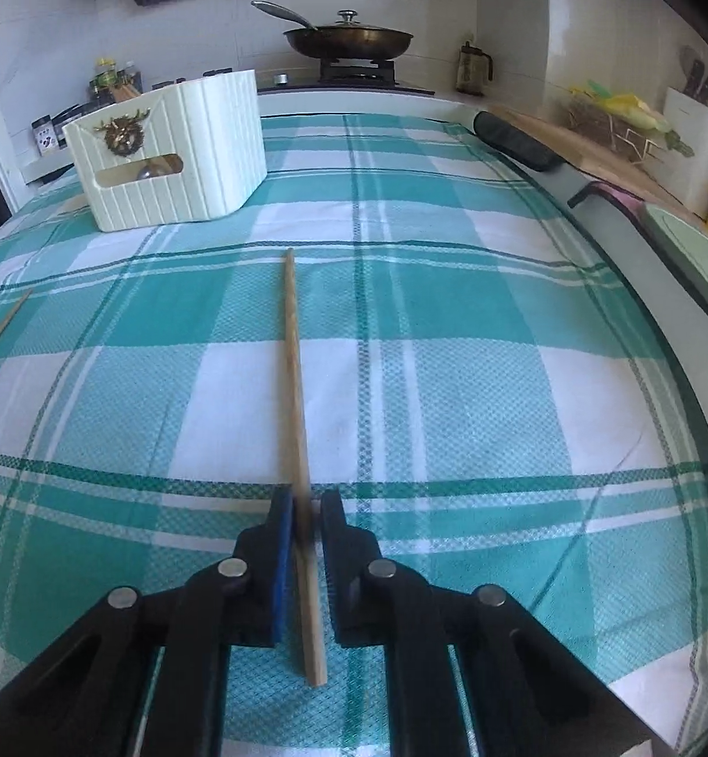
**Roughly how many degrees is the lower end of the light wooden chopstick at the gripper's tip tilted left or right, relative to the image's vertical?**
4 degrees right

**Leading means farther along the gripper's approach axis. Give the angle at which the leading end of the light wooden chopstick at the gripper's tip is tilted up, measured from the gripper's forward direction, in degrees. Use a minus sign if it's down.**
40

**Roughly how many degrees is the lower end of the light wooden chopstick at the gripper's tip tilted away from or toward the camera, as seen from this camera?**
38 degrees toward the camera

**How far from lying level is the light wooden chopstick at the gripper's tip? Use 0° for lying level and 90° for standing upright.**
1 degree

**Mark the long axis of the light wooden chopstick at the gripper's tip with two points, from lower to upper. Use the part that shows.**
<315, 686> and <287, 249>

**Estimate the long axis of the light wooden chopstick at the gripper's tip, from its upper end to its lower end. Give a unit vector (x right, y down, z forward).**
[0.14, 0.77, -0.62]

